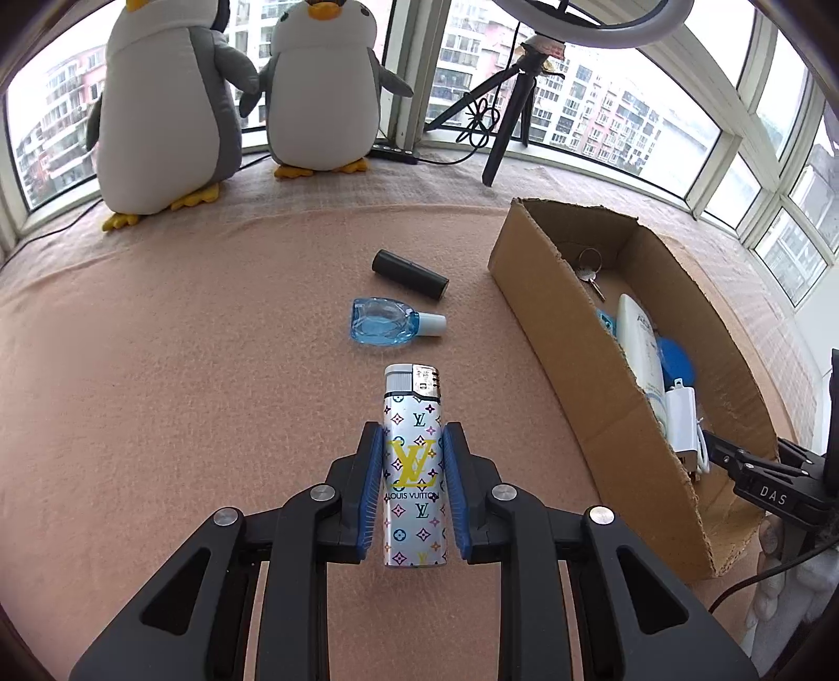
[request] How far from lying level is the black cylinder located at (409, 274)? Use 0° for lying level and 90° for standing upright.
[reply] 2 degrees
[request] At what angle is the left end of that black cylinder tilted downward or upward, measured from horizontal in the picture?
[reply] Upward by 26 degrees
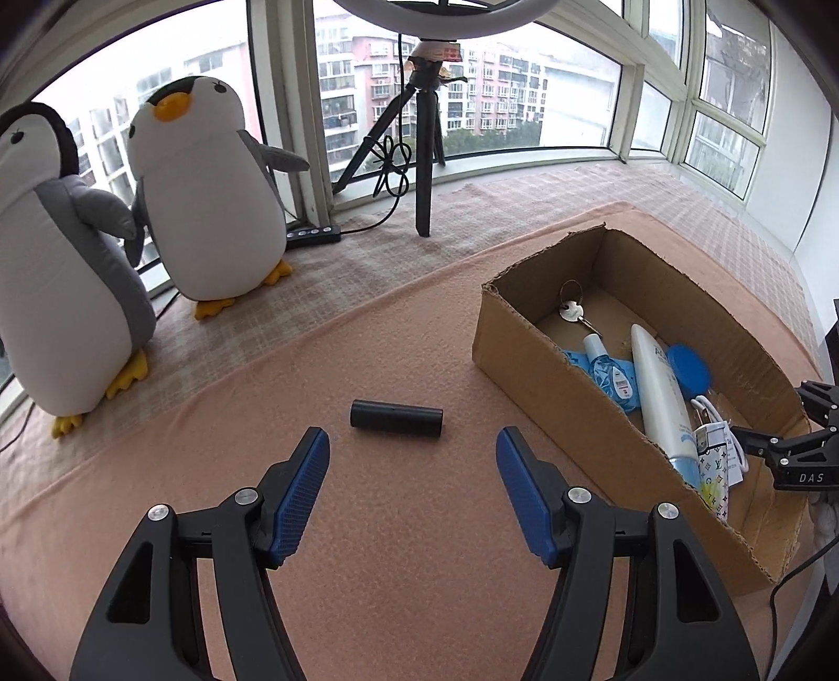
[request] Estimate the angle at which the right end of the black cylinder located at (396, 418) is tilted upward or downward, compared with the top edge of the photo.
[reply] Downward by 8 degrees
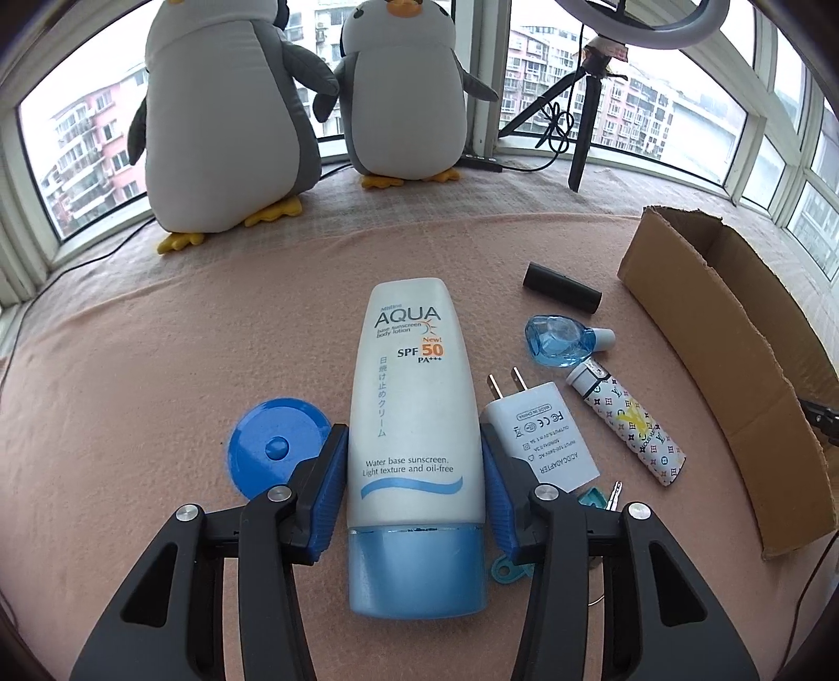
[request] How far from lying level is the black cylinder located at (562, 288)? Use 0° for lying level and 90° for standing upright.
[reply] 2 degrees
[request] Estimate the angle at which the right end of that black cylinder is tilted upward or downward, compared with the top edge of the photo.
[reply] Downward by 25 degrees
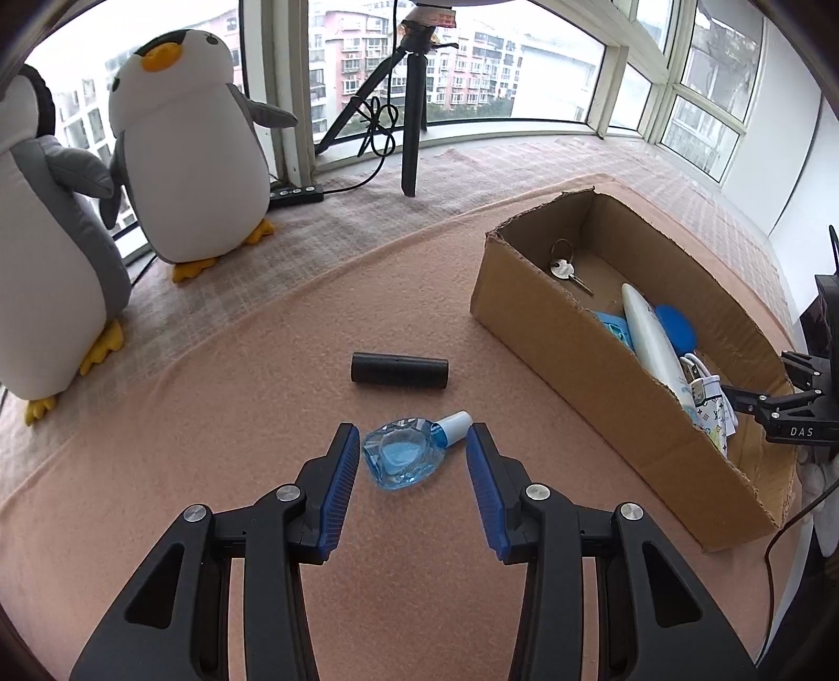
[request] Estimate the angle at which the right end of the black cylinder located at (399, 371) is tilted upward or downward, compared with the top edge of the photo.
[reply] Downward by 5 degrees
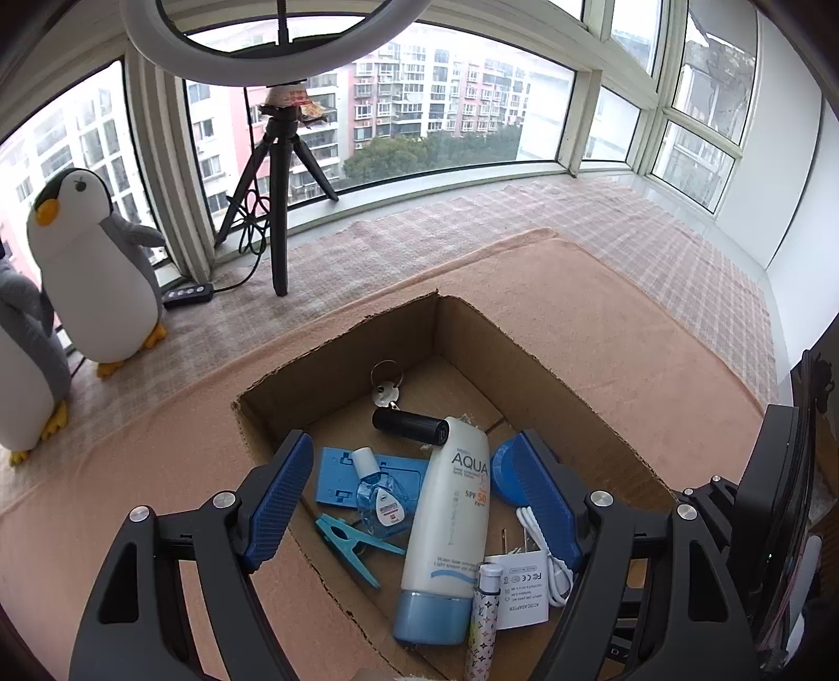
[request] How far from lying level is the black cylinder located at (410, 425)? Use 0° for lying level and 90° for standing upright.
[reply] 22 degrees
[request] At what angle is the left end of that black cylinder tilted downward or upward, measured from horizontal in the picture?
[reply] Upward by 14 degrees
